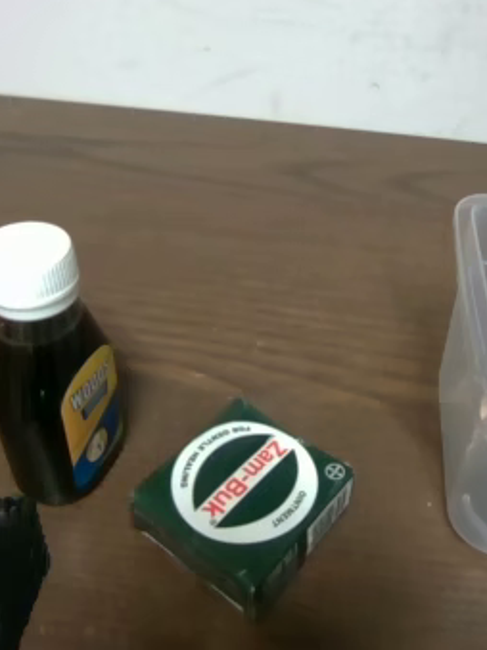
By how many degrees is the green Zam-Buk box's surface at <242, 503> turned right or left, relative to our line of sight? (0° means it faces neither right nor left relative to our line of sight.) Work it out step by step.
Normal (right, down, forward): x=0.01, y=-0.74, z=-0.67
Result: 0°

